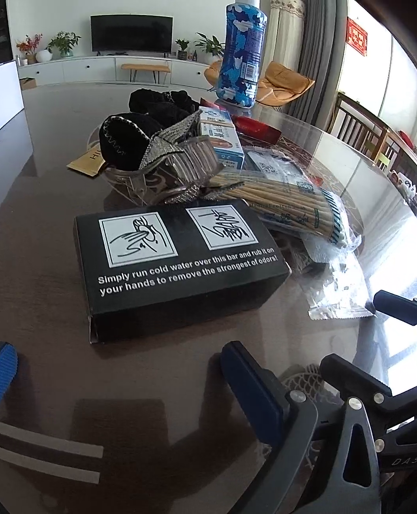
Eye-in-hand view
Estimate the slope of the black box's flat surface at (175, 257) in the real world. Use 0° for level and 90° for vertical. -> 0 degrees
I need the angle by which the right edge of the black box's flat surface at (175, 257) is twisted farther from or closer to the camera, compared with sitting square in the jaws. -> 2 degrees closer to the camera
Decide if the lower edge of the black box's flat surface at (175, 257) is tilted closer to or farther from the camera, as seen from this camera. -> closer to the camera
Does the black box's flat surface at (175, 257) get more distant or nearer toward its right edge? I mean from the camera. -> more distant
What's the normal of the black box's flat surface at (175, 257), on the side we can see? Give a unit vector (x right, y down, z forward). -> [0.28, -0.62, -0.74]
